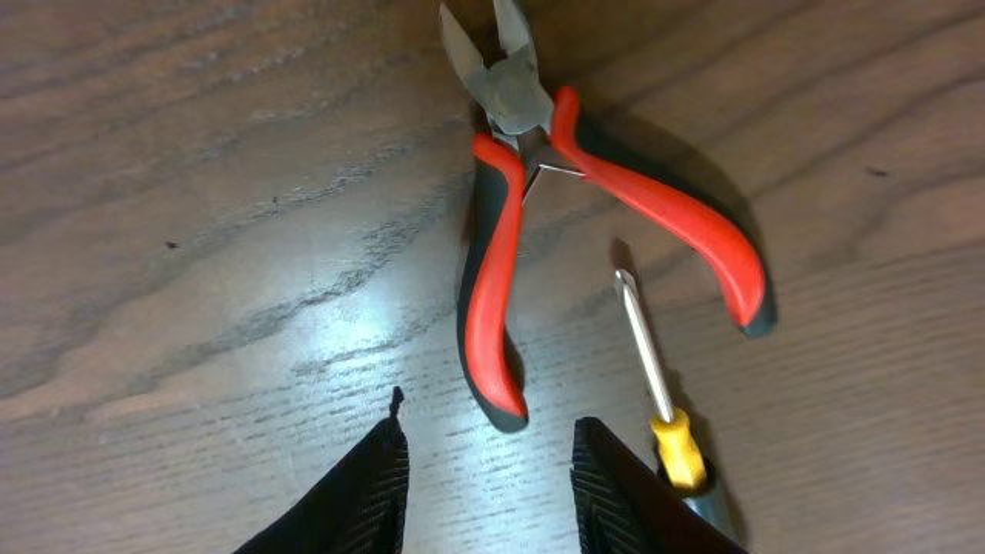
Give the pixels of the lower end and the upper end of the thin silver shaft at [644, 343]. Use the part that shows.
[670, 422] and [620, 269]
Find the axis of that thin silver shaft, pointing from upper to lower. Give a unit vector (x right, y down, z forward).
[0.36, 0.90, 0.25]
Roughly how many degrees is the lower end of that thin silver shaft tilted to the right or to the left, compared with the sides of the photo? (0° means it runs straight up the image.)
18° right
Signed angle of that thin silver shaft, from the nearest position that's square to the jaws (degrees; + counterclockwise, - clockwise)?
22
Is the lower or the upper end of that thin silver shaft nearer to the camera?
upper
